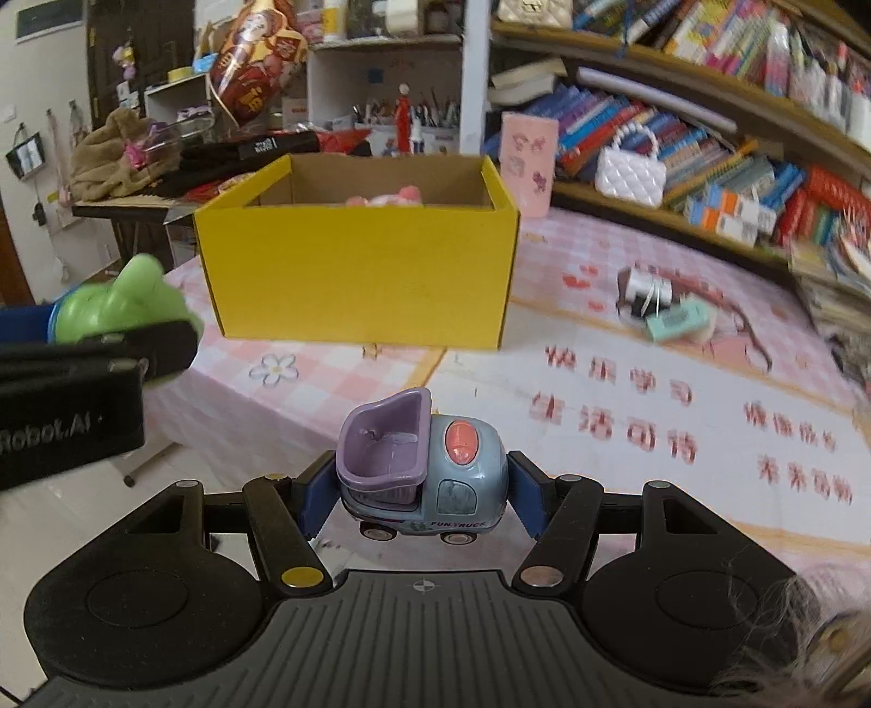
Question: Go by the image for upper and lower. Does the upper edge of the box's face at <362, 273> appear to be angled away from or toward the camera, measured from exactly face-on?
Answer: Toward

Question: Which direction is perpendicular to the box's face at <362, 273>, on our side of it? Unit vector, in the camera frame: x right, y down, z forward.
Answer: x=-0.02, y=0.63, z=-0.78

